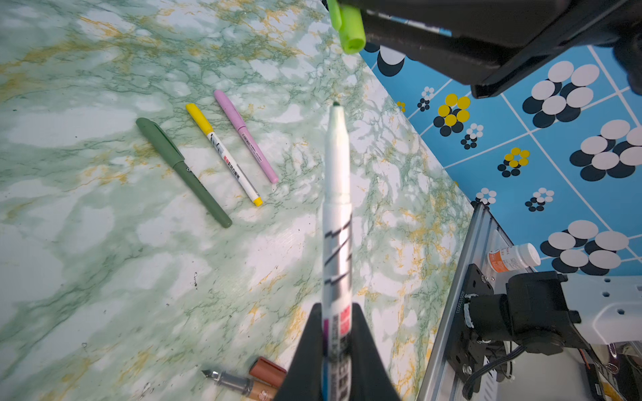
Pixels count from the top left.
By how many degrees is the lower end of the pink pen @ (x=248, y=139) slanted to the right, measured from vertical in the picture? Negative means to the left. 32
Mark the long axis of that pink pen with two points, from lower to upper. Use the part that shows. (x=276, y=182) and (x=217, y=89)
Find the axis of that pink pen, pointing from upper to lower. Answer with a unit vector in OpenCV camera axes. (0.57, 0.82, -0.02)
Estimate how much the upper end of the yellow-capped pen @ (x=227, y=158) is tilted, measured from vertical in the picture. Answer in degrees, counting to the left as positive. 35
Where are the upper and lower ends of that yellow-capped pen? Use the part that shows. (x=189, y=103) and (x=261, y=205)
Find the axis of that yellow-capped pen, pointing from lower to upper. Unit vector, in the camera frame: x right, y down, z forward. (-0.61, -0.79, 0.00)
